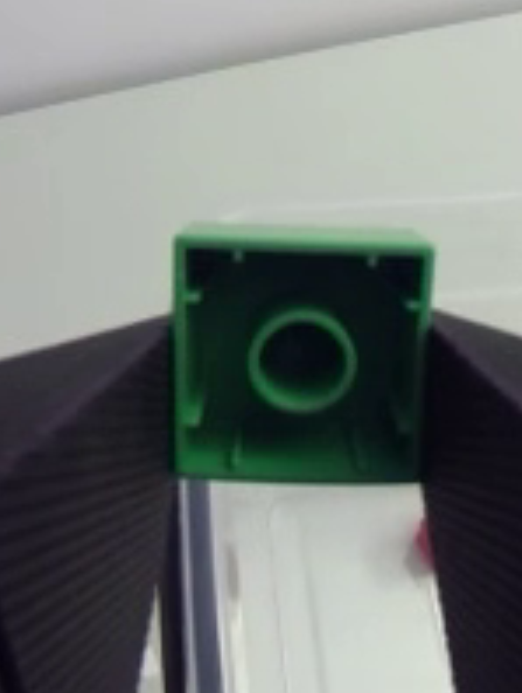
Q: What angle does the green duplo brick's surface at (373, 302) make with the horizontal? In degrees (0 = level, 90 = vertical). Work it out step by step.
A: Normal (right, down, forward): x=-0.04, y=0.27, z=-0.96
Up: x=0.01, y=-0.55, z=-0.84
Result: 49 degrees
